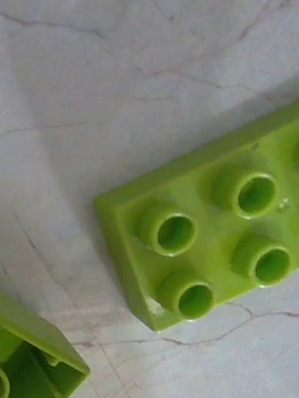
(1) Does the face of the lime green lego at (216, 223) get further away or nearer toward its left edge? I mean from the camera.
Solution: nearer
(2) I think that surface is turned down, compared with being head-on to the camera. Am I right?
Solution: yep
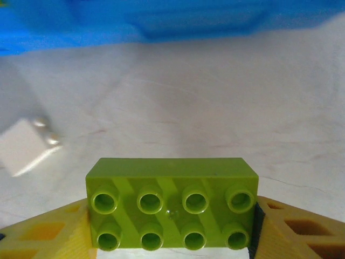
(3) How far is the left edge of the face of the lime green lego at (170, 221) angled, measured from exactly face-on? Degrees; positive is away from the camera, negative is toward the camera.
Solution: -2
